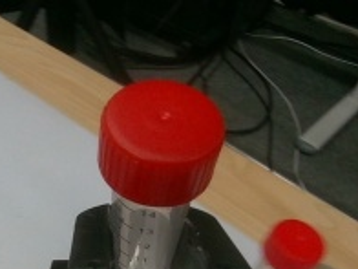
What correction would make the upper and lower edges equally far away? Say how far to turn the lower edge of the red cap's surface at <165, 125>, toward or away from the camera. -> Turn it away from the camera by 44°.
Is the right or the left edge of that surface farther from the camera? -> Right.
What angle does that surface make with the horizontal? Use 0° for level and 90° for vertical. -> 6°.
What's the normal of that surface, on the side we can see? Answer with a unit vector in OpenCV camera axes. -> (0.17, -0.67, -0.72)
